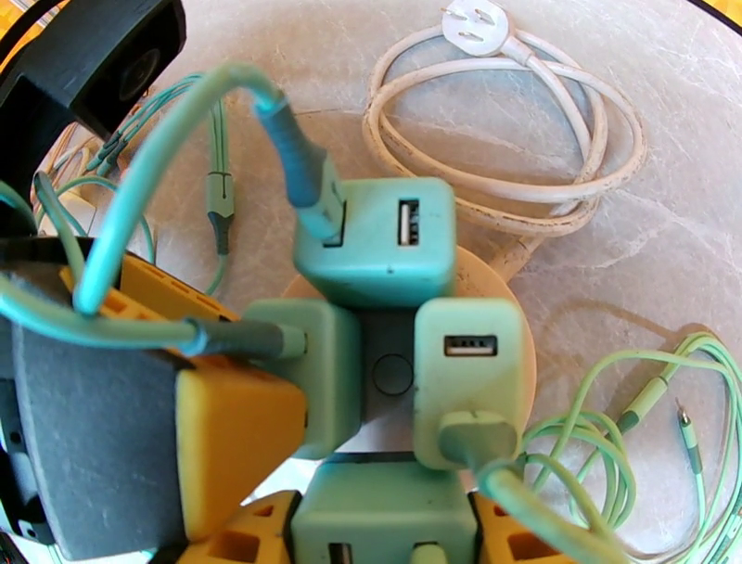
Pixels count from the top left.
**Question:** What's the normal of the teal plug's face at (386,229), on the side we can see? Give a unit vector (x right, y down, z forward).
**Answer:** (-0.17, -0.24, -0.96)

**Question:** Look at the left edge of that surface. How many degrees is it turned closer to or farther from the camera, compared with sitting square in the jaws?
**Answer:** farther by 8 degrees

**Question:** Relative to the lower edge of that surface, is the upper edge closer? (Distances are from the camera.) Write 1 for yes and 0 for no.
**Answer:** 0

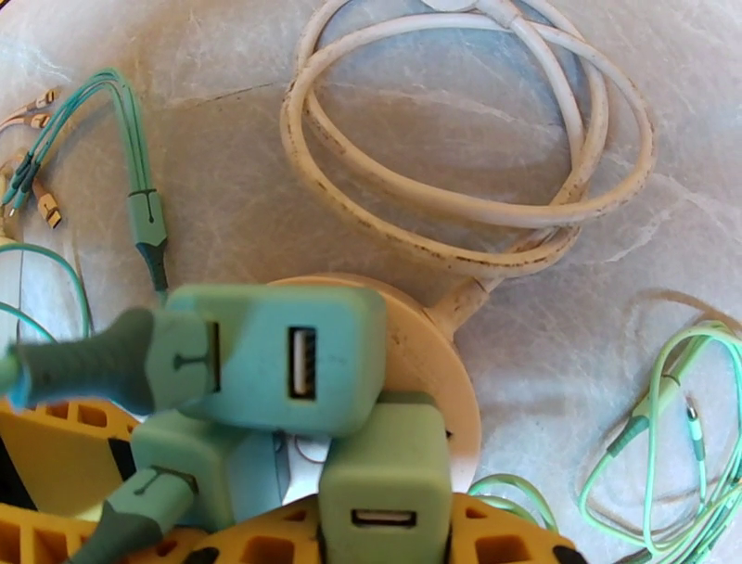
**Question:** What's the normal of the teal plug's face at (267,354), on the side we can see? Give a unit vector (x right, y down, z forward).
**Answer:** (-0.05, 0.02, -1.00)

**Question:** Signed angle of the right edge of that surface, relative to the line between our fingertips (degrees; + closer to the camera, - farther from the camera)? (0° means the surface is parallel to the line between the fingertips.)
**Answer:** 1

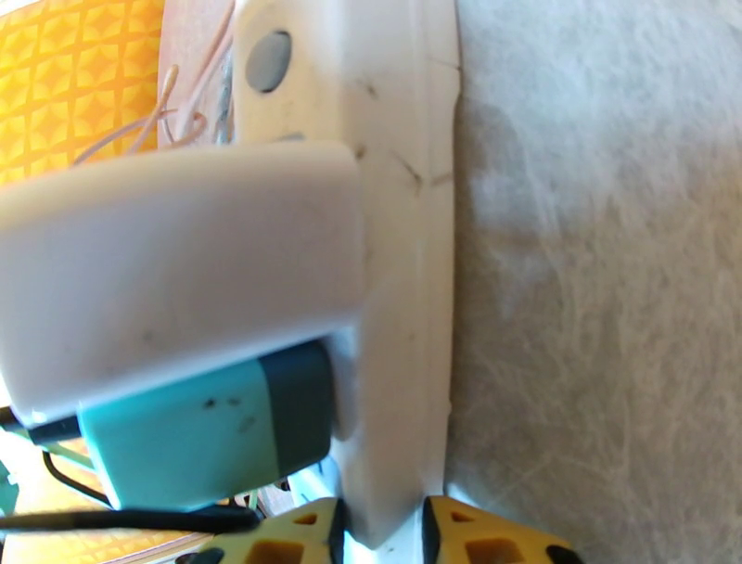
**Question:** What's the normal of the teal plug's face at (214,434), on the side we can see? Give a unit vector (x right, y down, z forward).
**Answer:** (0.58, 0.21, -0.79)

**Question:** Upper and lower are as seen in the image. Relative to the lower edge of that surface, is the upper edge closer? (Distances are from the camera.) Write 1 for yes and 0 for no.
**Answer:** 1

